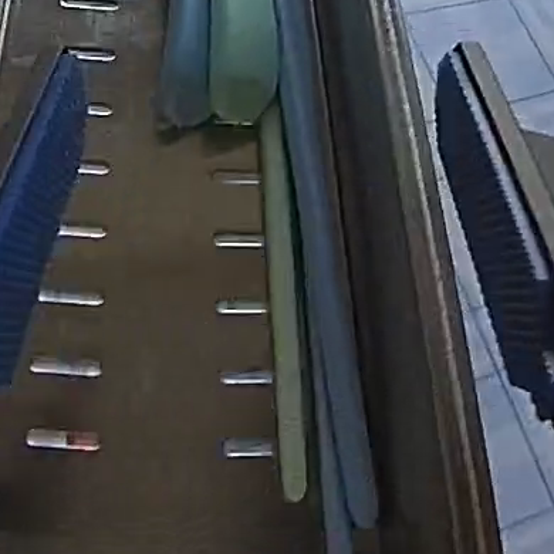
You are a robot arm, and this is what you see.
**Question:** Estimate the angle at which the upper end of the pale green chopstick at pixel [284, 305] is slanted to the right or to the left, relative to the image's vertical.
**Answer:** 4 degrees to the left.

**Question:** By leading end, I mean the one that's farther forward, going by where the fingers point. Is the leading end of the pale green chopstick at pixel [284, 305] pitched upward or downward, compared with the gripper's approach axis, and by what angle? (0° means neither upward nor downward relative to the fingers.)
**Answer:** 25 degrees upward.

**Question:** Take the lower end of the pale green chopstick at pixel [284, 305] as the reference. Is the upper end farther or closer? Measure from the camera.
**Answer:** Farther.

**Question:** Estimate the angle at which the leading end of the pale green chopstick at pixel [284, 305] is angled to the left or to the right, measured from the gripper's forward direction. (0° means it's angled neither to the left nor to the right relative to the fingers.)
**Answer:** 3 degrees to the left.

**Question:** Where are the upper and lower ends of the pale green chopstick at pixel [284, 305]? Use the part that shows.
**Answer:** [269, 106] and [298, 502]

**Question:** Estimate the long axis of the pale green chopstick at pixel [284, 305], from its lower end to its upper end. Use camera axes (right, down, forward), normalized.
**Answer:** (-0.06, -0.93, 0.35)

